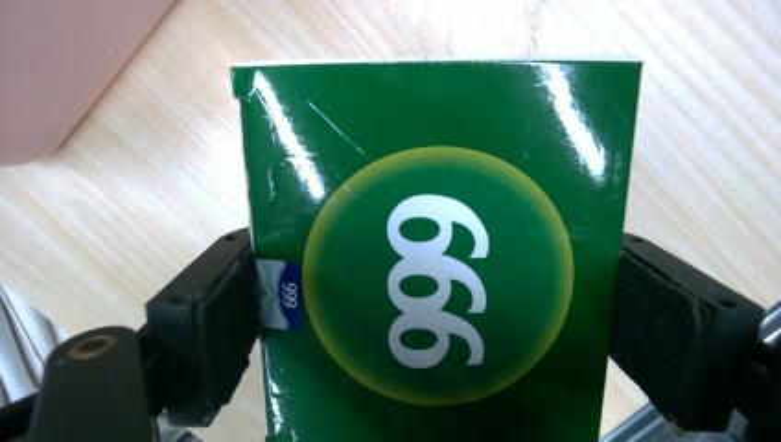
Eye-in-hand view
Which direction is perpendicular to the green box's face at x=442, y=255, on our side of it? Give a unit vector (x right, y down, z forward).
[-0.05, 0.21, -0.98]
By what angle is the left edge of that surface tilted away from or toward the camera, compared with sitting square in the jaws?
Away by 3°
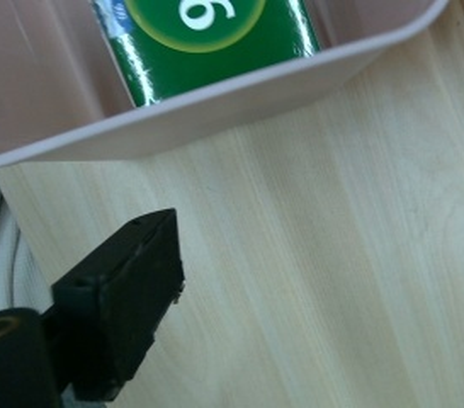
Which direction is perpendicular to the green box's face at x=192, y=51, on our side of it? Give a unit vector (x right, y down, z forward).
[-0.05, 0.15, -0.99]
